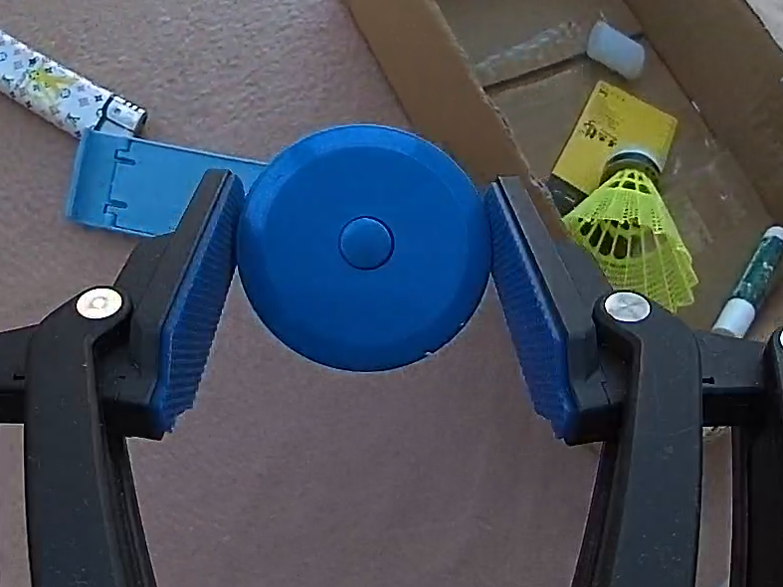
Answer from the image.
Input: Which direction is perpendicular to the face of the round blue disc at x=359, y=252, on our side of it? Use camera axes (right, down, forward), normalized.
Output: [0.12, -0.03, -0.99]
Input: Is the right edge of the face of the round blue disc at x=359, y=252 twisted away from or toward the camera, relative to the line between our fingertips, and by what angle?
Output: 3° away
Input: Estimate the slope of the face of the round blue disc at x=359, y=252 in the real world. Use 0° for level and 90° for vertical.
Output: 14°
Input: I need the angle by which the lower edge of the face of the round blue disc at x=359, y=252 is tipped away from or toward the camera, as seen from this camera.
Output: 6° toward
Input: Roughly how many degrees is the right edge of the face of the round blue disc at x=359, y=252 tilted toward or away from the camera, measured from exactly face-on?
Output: 4° away
